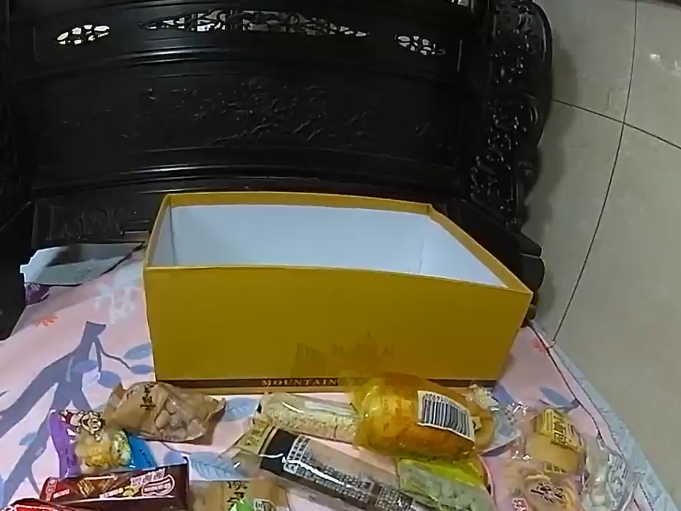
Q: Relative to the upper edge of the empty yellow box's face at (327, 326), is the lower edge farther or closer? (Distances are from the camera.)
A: Farther
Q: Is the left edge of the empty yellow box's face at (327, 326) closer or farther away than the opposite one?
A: Closer
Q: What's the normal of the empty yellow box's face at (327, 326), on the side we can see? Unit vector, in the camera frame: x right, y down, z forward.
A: x=0.22, y=0.42, z=-0.88
